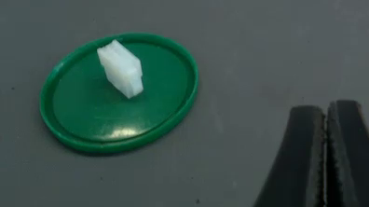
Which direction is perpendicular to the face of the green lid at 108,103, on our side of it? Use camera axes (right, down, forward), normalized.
(-0.13, -0.64, -0.75)

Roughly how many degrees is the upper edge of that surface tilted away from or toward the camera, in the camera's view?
Away by 42°.

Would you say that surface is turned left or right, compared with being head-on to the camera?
Left.

